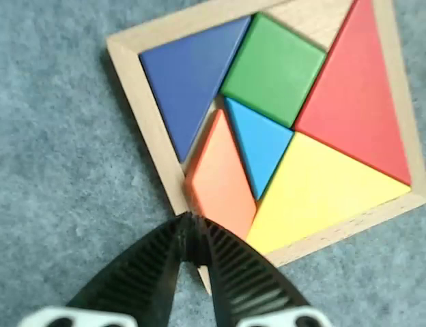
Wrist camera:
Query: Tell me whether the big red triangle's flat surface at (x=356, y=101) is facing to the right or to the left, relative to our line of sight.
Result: right
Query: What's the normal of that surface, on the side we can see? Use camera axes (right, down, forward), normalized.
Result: (0.16, 0.16, -0.97)
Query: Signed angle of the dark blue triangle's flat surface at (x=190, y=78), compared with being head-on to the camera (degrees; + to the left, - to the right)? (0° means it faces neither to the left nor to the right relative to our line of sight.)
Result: -4
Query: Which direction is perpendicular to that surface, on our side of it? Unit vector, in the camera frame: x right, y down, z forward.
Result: (0.15, 0.15, -0.98)
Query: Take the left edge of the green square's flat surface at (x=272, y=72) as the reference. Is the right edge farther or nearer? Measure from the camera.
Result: farther
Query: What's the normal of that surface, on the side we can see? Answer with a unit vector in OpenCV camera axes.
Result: (0.15, 0.15, -0.98)
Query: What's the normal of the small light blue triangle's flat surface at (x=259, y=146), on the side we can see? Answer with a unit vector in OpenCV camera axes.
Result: (0.15, 0.14, -0.98)
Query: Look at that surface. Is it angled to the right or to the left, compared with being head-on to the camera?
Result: right
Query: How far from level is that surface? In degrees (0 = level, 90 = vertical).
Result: 0 degrees
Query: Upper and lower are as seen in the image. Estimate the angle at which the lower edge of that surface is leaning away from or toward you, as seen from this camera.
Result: away by 5 degrees
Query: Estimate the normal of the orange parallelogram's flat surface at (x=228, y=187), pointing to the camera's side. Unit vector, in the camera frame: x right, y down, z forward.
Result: (0.23, 0.12, -0.96)
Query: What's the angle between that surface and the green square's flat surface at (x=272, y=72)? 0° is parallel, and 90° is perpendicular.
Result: 5 degrees
